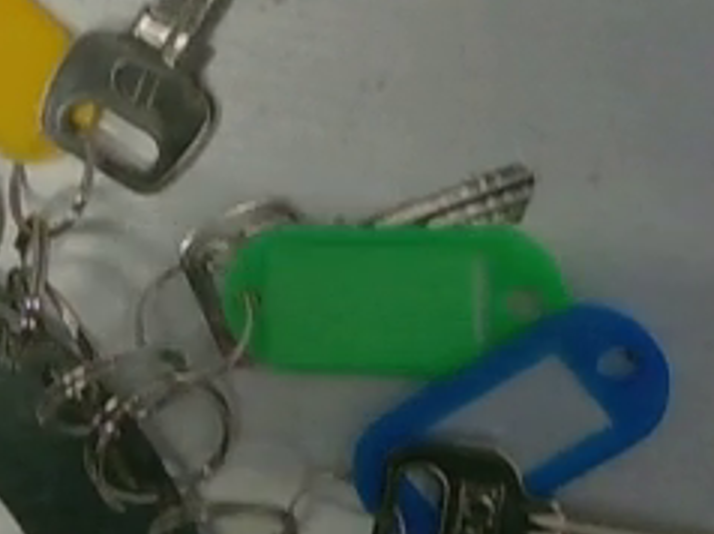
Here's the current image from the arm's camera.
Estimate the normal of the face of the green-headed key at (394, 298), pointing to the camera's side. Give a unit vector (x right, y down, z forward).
x=-0.07, y=0.38, z=-0.92

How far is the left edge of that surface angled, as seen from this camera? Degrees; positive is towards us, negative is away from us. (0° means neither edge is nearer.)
-3

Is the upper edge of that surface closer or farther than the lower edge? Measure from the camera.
closer

